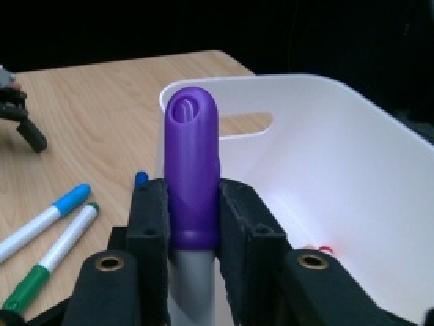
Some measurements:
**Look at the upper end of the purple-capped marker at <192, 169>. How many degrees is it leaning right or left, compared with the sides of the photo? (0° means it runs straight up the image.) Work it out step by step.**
Ends: upper <189, 87>; lower <194, 249>
Result: 2 degrees left

